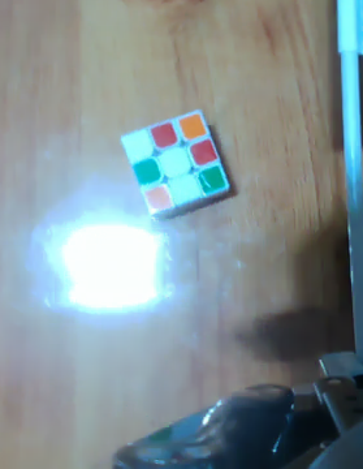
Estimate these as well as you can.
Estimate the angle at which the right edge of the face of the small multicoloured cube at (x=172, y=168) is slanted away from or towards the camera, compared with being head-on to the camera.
3° towards
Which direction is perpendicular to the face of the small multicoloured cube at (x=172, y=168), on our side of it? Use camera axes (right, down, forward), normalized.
x=-0.03, y=-0.01, z=-1.00
